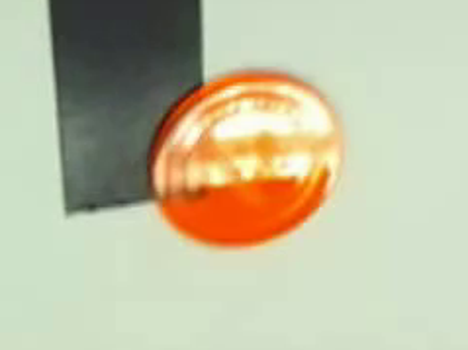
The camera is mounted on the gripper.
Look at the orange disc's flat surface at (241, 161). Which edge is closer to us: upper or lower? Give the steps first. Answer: Normal (right, down, forward): [0.29, 0.48, -0.83]
Result: upper
